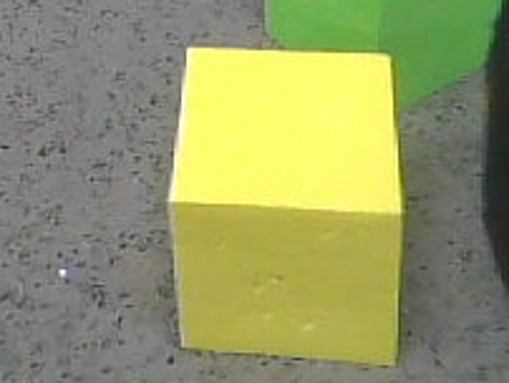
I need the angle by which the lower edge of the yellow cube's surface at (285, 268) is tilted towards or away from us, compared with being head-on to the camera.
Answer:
51° away
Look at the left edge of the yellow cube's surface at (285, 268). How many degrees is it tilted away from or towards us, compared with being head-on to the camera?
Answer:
5° away
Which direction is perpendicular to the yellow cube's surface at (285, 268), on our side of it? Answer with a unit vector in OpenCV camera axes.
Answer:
[-0.06, 0.74, -0.66]
